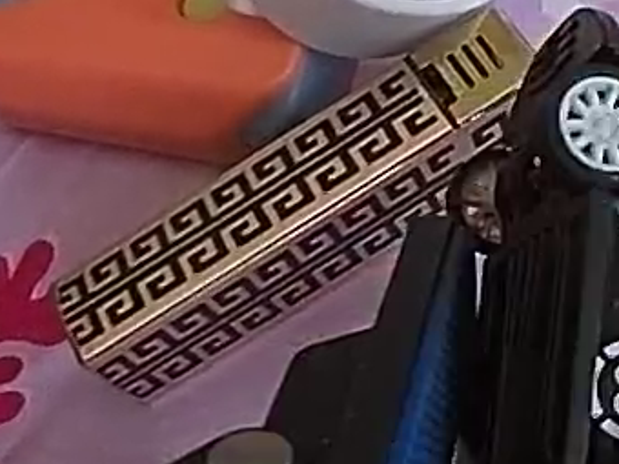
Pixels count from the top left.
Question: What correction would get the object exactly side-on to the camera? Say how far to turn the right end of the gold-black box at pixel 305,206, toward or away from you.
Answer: turn it 6° away from me

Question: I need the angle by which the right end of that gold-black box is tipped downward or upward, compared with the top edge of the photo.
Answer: 38° upward

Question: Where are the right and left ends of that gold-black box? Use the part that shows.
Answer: 522,37 and 89,373

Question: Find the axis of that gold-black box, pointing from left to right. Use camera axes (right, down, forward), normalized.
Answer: x=0.78, y=-0.61, z=-0.10

